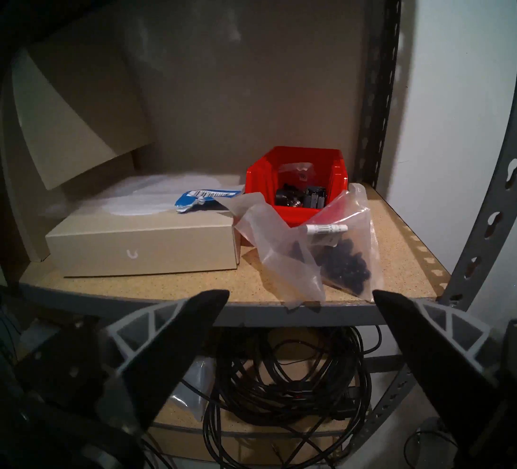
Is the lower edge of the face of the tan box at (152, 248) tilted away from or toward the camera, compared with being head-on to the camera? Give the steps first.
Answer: Normal (right, down, forward): x=0.02, y=0.44, z=-0.90
Result: away from the camera
